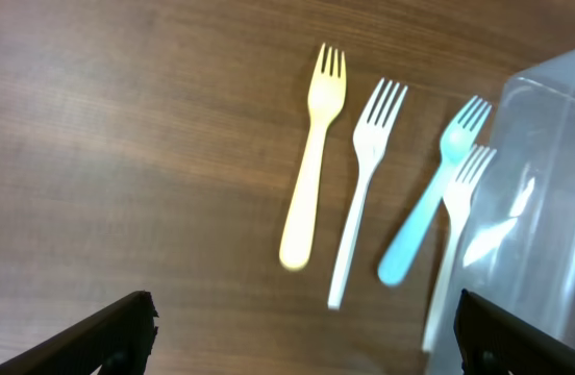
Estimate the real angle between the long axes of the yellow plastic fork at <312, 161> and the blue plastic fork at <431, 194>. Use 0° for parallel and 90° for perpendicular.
18°
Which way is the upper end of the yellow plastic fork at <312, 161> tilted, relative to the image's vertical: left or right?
right
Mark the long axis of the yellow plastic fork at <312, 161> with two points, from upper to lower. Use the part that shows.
<334, 46> and <291, 270>
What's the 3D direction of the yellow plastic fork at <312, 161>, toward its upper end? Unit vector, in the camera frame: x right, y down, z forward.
x=0.19, y=-0.98, z=-0.02
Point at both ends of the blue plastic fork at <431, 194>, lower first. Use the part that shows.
<386, 284> and <480, 97>
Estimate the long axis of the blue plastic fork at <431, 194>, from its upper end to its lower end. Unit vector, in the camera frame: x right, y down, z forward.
x=-0.48, y=0.88, z=-0.05
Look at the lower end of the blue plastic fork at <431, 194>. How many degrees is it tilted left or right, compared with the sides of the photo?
27° left
